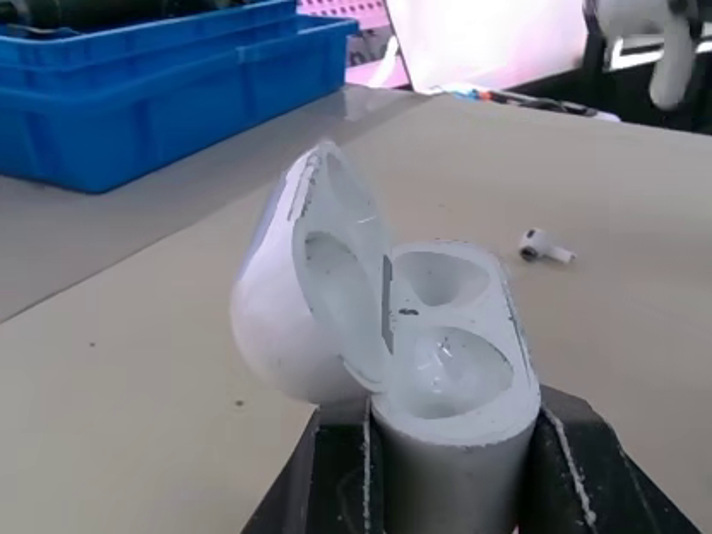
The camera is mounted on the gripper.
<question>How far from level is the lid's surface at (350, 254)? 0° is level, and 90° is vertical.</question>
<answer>58°.</answer>
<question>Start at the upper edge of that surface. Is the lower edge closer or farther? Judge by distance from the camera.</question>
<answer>Closer.</answer>
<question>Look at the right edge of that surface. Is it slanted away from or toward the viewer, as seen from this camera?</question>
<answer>Away.</answer>
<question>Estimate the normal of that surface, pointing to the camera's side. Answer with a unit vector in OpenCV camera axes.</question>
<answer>[0.85, -0.46, -0.26]</answer>
